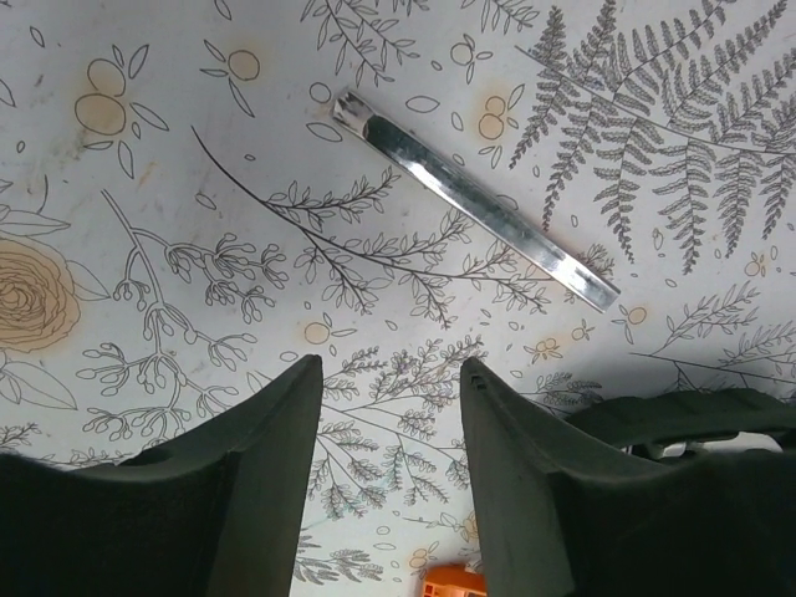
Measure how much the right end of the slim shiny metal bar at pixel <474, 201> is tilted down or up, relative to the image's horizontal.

down by 36°

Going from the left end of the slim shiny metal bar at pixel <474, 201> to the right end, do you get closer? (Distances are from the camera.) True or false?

false

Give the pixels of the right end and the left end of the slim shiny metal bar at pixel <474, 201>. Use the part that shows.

<612, 303> and <336, 100>

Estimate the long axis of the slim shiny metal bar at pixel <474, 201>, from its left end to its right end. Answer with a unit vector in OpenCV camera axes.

x=0.80, y=0.48, z=0.35

